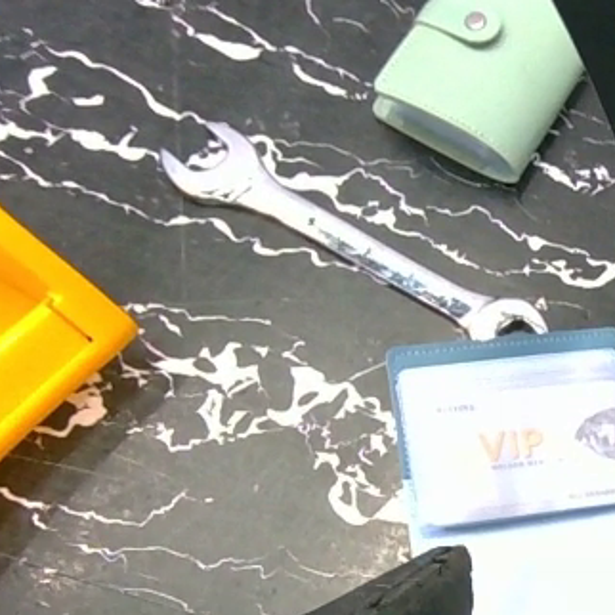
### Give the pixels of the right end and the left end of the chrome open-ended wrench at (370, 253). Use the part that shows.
(536, 349) and (168, 136)

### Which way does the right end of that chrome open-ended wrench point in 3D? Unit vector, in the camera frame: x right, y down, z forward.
(0.80, 0.47, -0.37)

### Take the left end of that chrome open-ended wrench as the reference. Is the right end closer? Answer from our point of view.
Yes

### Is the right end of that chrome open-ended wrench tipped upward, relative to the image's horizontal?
No

